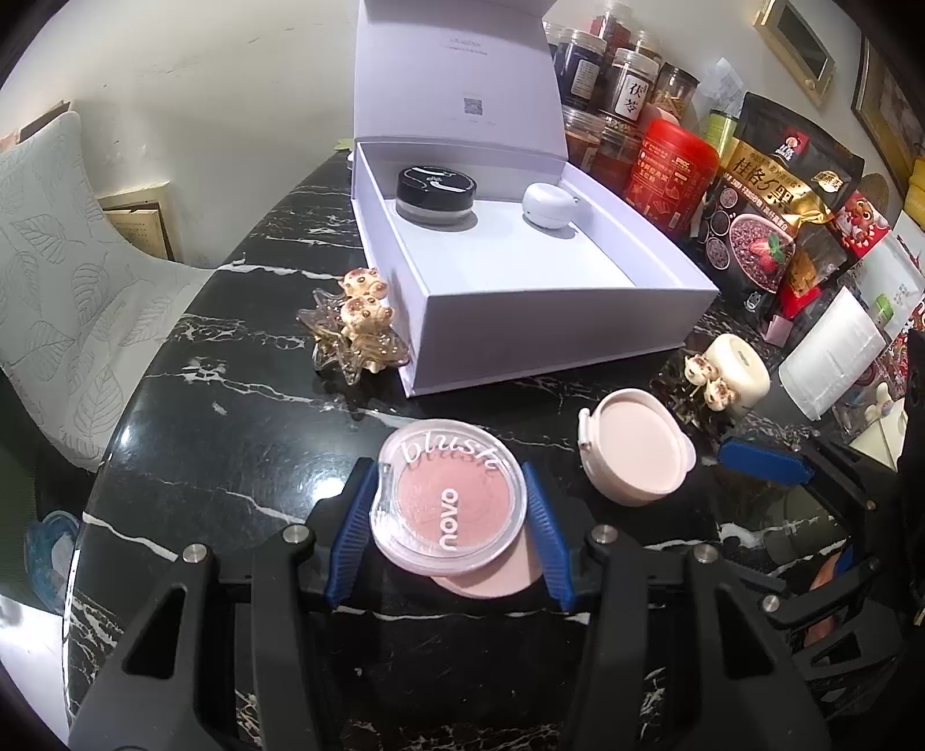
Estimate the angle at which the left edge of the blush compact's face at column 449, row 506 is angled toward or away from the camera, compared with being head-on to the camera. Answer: Toward by 8°
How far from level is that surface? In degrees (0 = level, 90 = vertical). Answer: 4°
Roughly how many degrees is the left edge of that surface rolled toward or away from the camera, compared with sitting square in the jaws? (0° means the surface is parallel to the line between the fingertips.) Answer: Toward by 7°
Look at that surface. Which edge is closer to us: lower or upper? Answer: Lower
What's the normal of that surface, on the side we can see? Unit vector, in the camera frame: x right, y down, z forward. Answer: [0.15, -0.66, -0.73]
